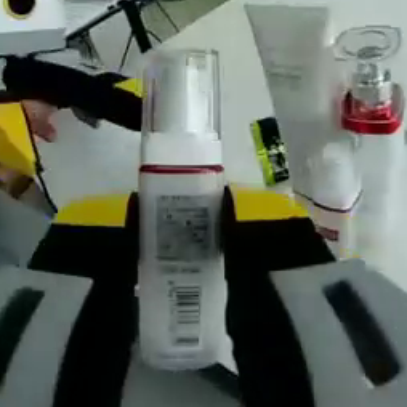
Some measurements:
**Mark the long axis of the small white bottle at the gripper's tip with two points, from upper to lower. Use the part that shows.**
(179, 51) and (186, 369)

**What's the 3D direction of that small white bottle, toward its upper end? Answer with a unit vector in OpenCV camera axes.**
x=-0.03, y=-0.99, z=-0.11

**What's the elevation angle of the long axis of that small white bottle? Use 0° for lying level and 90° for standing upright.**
45 deg.

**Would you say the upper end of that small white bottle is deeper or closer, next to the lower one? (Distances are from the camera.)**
Closer.

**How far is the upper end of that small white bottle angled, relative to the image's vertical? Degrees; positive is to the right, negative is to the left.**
-1

